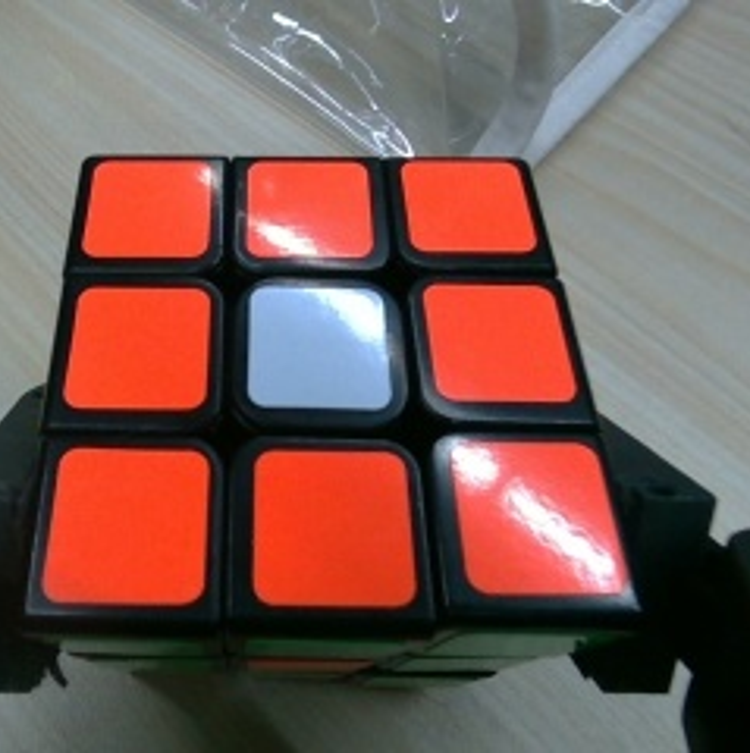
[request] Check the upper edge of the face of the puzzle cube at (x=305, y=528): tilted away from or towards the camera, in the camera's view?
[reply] away
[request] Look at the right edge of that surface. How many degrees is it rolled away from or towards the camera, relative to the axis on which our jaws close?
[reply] 1° towards
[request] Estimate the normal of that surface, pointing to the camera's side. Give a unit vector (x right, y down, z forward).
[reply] [0.16, -0.53, -0.83]
